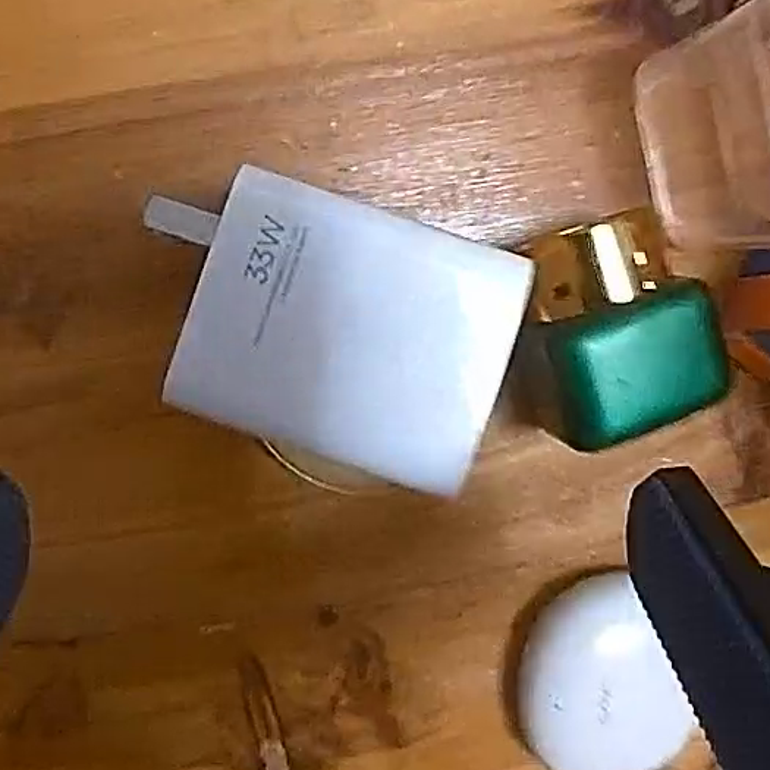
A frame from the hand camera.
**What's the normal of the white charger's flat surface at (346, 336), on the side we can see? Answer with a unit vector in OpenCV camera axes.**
[0.08, 0.08, -0.99]

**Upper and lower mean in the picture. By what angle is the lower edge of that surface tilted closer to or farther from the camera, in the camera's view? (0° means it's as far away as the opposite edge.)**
1 degree farther.

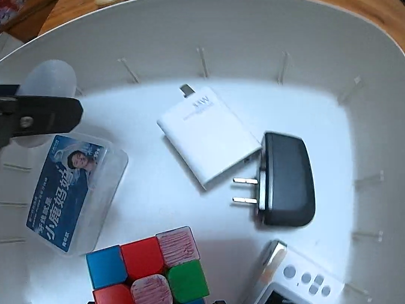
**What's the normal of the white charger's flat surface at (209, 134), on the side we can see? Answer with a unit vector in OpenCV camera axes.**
[-0.16, -0.30, -0.94]

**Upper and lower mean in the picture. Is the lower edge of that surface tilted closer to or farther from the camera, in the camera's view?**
Closer.

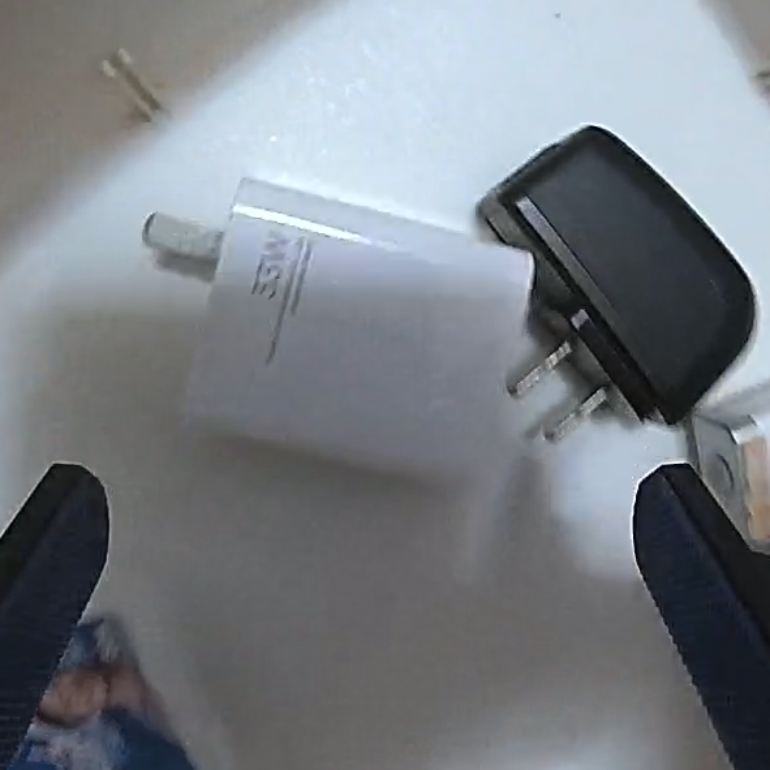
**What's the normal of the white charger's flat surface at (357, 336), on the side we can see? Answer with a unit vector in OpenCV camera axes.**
[0.09, 0.18, -0.98]

